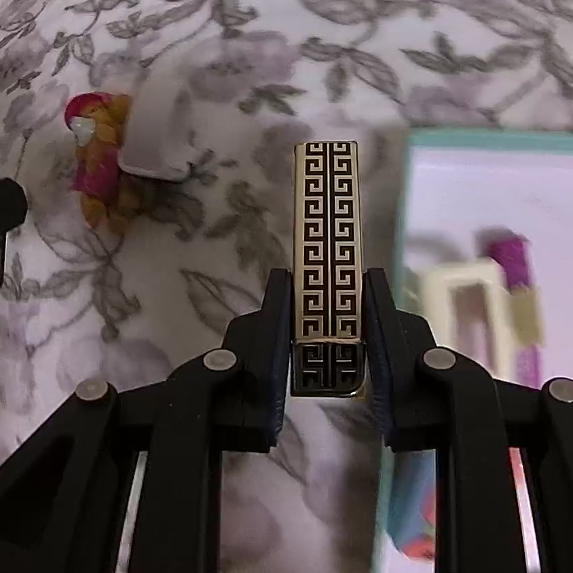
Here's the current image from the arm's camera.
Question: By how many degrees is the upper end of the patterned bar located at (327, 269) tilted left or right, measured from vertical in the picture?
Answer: 0 deg

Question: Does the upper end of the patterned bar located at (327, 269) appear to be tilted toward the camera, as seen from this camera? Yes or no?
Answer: no

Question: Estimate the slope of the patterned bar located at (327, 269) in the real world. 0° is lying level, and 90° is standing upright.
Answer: 0 deg

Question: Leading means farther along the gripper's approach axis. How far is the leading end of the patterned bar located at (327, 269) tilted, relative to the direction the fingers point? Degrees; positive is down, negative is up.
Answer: -50

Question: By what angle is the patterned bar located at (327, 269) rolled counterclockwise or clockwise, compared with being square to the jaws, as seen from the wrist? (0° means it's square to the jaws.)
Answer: 0 deg

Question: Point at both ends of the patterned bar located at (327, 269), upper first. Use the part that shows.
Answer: (327, 142) and (328, 396)

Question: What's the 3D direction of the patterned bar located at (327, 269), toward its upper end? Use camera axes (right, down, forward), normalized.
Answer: [0.02, -0.99, 0.16]

